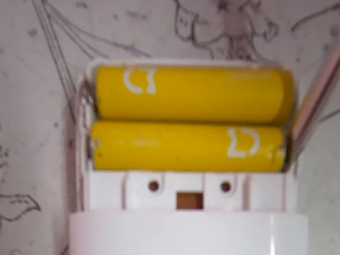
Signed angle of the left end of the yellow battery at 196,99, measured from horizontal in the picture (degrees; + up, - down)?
6
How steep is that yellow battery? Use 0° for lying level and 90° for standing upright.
3 degrees
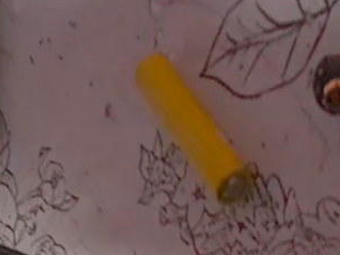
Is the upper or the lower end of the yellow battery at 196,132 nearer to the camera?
the lower end
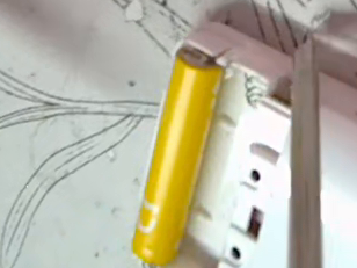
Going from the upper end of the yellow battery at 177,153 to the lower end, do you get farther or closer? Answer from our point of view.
farther
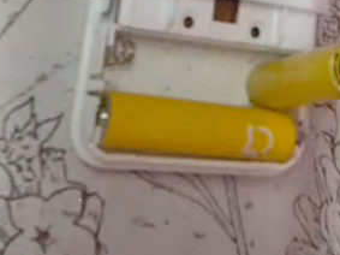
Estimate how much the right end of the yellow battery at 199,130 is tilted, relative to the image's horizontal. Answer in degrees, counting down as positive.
6
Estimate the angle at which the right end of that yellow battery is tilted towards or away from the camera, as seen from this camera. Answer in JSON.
{"direction": "away", "degrees": 22}
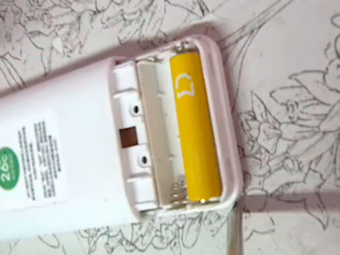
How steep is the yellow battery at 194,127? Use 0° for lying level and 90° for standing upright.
3 degrees
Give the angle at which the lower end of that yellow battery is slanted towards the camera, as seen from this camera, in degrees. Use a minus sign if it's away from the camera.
6
